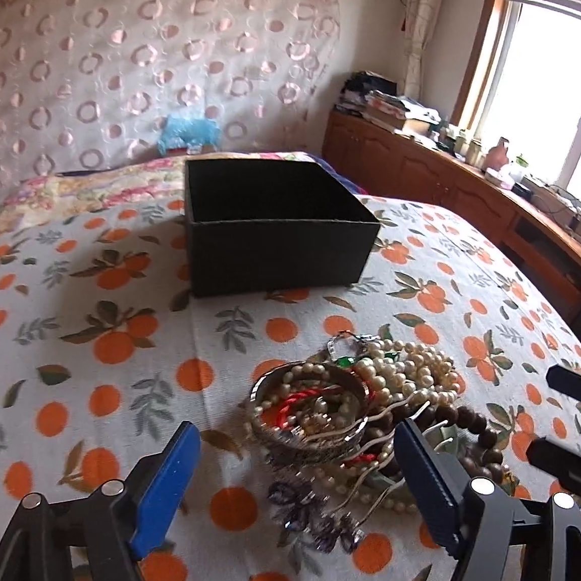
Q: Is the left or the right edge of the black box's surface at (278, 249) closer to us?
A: the left edge
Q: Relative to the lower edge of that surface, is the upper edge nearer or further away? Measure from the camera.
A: nearer
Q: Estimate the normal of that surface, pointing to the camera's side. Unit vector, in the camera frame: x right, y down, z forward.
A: [0.31, 0.67, -0.68]
